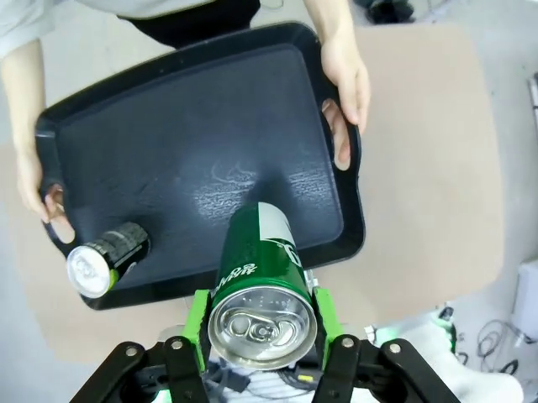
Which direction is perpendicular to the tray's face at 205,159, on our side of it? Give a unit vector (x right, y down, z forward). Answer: [0.02, 0.15, -0.99]
